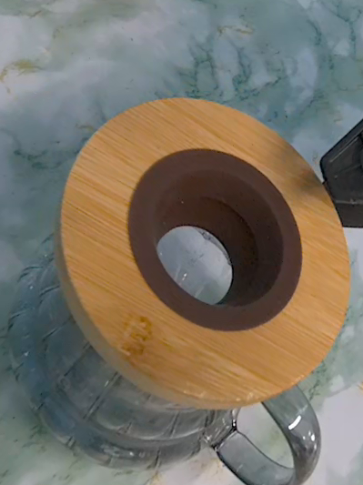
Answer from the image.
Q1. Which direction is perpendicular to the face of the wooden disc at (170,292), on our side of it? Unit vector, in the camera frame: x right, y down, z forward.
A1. [0.33, -0.40, -0.86]

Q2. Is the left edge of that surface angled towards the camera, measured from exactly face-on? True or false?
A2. True.

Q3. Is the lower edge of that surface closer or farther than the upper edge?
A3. Closer.

